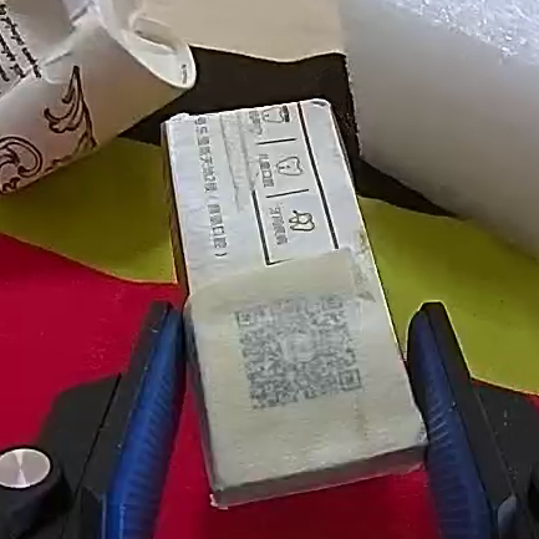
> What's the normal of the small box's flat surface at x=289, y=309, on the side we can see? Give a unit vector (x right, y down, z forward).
x=-0.10, y=-0.44, z=-0.89
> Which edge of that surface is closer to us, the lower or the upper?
the lower edge
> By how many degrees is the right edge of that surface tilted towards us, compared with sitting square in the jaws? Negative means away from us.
4
